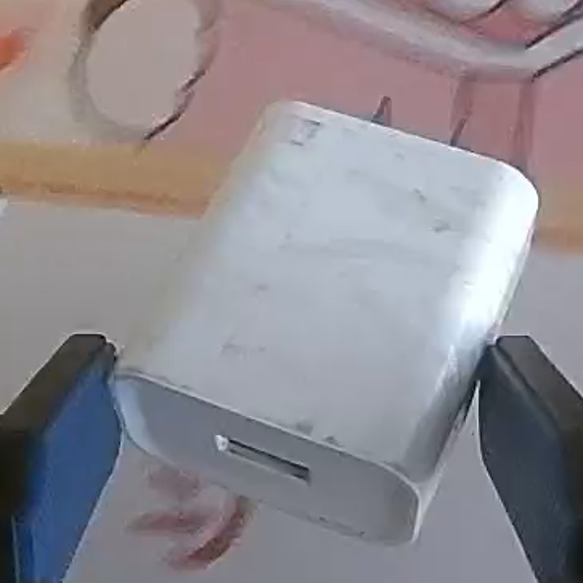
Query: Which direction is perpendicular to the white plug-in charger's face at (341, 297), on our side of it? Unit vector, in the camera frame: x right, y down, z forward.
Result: [-0.07, -0.49, -0.87]
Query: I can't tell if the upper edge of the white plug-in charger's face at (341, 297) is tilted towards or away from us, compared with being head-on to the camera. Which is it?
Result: away
